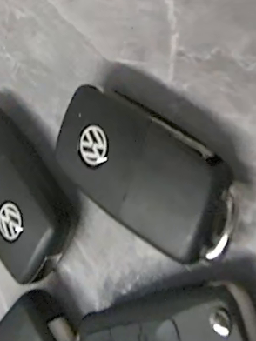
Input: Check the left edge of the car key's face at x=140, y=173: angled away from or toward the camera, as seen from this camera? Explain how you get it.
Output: Normal (right, down, forward): (-0.58, 0.07, -0.81)
Result: away from the camera
